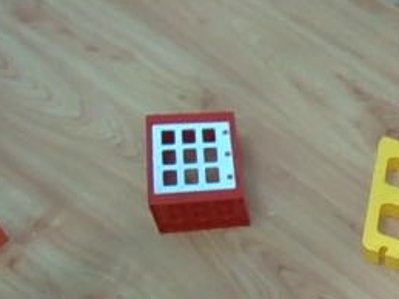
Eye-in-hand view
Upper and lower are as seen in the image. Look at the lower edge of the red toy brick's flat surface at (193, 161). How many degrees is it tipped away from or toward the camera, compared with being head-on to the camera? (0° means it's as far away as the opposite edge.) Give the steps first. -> Normal (right, down, forward): x=-0.16, y=-0.73, z=-0.67
Result: 47 degrees toward
